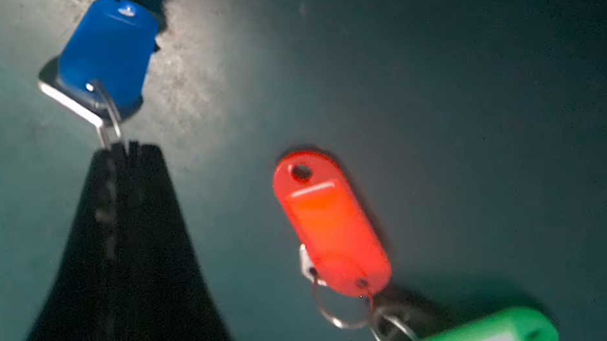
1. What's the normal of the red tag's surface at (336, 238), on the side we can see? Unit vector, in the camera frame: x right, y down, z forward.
x=0.03, y=0.64, z=-0.76
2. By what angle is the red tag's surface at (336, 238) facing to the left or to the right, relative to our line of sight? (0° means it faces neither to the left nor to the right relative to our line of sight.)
To the right by 4 deg.
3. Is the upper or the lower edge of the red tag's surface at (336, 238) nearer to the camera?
The upper edge.
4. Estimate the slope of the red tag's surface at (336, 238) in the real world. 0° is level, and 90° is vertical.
2 deg.
